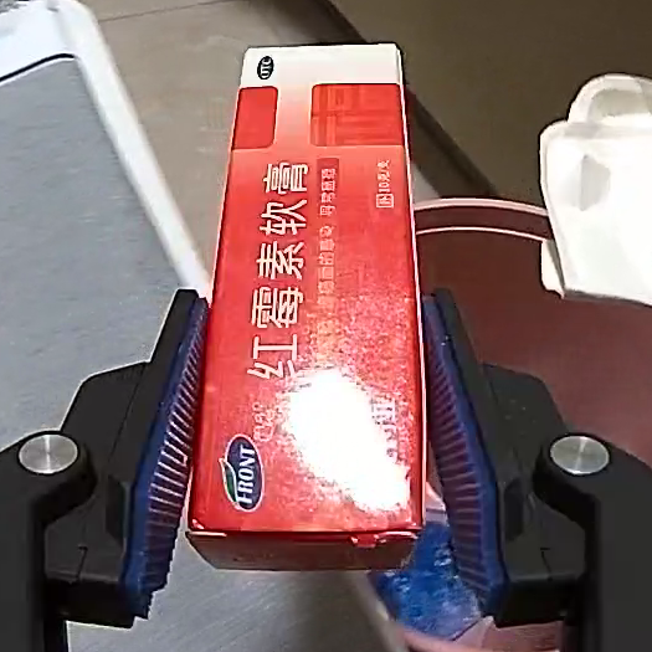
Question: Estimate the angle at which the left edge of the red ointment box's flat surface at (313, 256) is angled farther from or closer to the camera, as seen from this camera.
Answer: 6 deg farther

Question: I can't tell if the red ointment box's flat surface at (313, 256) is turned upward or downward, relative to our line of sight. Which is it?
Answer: up

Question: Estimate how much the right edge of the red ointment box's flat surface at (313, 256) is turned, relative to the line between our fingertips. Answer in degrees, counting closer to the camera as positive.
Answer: 5

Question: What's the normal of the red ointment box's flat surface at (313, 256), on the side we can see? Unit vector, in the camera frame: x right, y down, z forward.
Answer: [-0.06, -0.52, -0.85]

